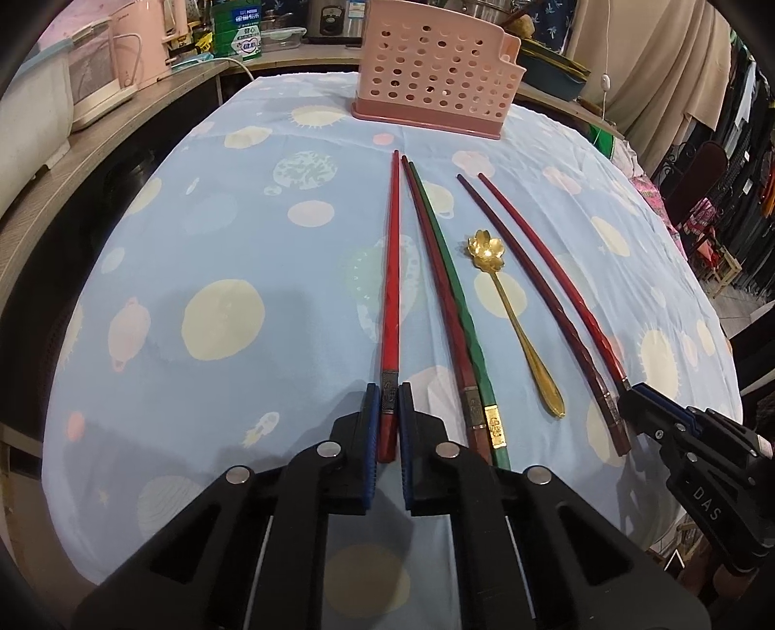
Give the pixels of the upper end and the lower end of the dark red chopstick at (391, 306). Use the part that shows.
(395, 150) and (386, 462)
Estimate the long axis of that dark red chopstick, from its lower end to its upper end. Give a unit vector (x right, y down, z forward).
x=0.03, y=-0.85, z=0.53
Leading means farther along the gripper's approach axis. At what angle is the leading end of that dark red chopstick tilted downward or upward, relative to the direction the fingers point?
43 degrees up
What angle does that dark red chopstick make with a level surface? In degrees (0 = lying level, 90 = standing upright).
1 degree
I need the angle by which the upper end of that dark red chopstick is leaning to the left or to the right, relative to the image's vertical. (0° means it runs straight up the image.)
2 degrees right
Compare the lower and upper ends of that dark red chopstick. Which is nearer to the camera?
Lower
